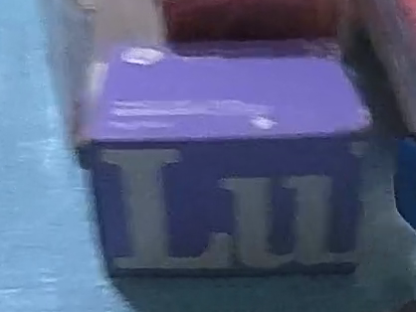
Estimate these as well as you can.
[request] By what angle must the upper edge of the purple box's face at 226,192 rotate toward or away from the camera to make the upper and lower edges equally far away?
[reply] Turn it away from the camera by 38 degrees.
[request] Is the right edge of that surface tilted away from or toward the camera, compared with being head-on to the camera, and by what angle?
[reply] Toward by 2 degrees.
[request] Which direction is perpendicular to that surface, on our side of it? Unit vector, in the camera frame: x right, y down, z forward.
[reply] (-0.05, 0.57, -0.82)
